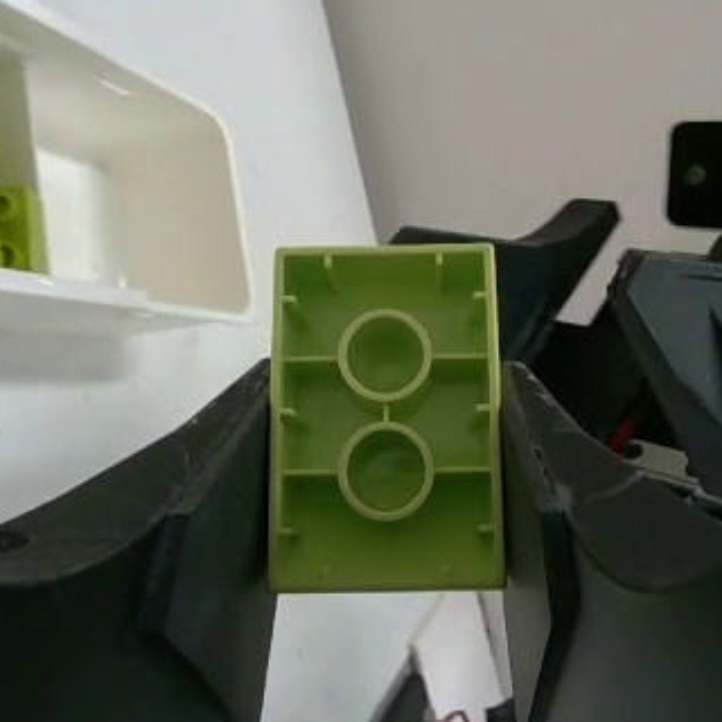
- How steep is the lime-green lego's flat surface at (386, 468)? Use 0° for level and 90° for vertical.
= 73 degrees.
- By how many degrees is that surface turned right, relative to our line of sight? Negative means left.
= -4
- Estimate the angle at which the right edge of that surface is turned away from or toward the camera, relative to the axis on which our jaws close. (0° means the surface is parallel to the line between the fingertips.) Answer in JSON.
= {"direction": "toward", "degrees": 1}
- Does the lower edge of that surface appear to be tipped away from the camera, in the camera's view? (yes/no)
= No.
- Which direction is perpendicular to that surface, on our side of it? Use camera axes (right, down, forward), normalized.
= [-0.10, -0.31, -0.95]
